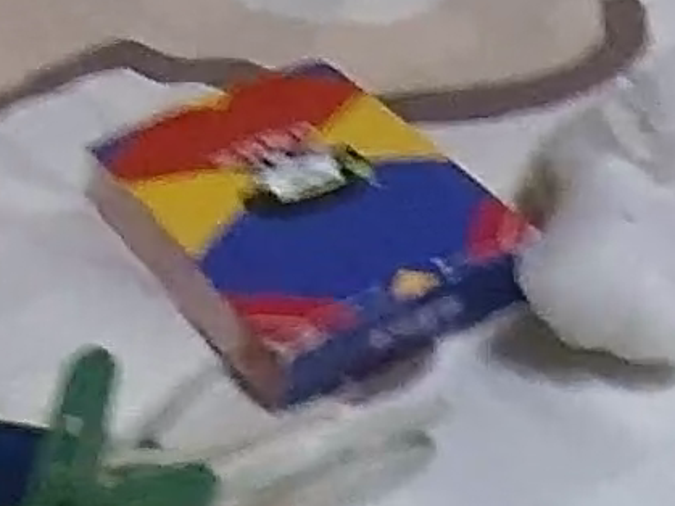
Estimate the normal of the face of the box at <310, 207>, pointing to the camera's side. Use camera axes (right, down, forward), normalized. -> (-0.03, -0.78, -0.63)
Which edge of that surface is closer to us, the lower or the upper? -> Lower.
